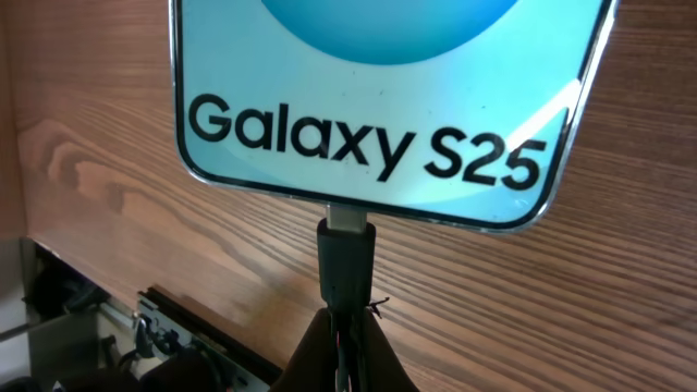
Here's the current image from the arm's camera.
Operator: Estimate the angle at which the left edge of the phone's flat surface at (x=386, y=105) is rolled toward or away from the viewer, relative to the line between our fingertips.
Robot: 9 deg away
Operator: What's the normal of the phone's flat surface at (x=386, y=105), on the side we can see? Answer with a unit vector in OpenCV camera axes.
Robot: x=-0.15, y=0.26, z=-0.95
